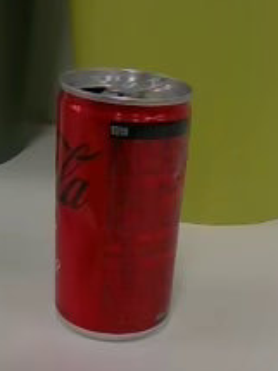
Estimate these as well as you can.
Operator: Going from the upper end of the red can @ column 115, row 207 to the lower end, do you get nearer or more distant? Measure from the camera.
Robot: more distant
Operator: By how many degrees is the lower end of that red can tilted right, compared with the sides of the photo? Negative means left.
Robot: -2
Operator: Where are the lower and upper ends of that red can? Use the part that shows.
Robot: column 110, row 337 and column 121, row 70
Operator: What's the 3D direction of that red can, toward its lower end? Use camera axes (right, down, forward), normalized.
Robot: x=-0.06, y=0.93, z=0.37
